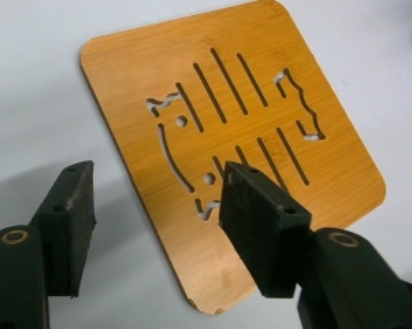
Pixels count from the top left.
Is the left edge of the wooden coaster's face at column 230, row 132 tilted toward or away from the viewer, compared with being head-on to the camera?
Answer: Toward
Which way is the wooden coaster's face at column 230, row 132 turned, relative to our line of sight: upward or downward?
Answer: Up
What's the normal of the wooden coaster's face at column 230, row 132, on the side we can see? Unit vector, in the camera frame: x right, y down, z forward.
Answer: (0.46, -0.24, -0.85)
